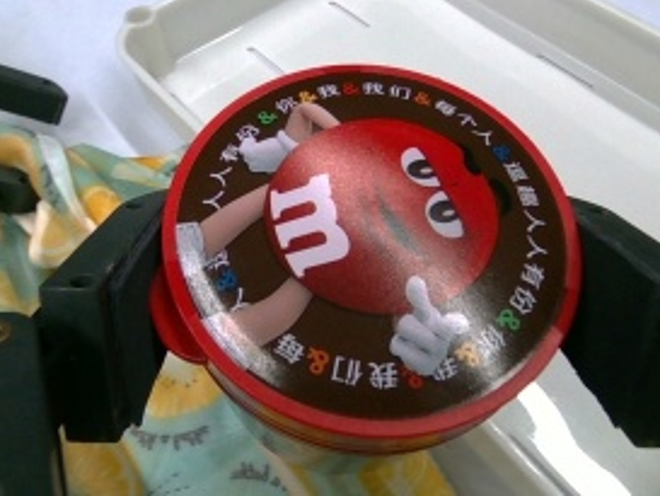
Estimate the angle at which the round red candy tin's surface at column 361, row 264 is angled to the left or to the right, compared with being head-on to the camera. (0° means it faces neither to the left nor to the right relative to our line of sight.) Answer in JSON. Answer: {"direction": "right", "degrees": 7}
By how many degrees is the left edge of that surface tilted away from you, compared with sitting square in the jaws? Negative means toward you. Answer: -1
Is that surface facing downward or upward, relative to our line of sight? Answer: up
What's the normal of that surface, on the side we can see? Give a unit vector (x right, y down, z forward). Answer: [0.06, -0.42, -0.91]
